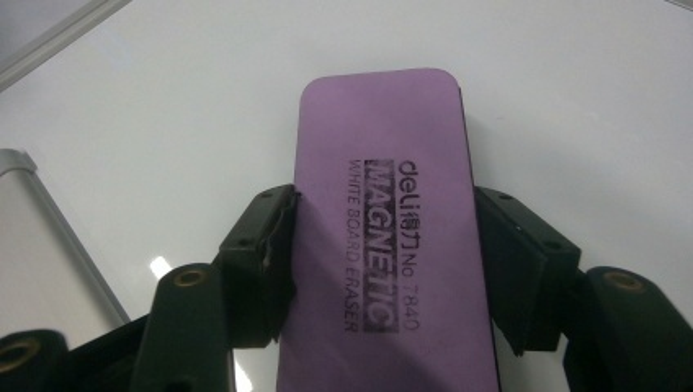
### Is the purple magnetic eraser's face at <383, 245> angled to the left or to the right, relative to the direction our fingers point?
Left

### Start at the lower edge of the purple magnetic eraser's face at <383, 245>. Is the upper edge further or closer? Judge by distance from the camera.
Further

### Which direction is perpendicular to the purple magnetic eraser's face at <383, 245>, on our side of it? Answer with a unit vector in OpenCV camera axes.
x=-0.13, y=-0.35, z=-0.93

